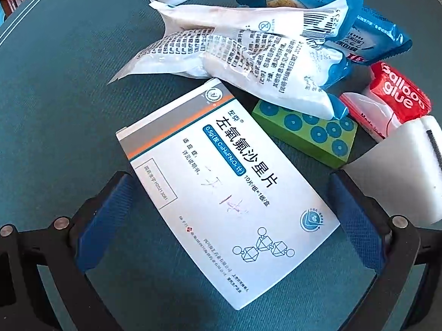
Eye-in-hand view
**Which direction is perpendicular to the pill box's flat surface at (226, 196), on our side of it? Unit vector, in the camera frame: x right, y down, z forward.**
(0.00, -0.25, -0.97)

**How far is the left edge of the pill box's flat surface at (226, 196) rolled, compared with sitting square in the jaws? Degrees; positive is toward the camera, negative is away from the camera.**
2

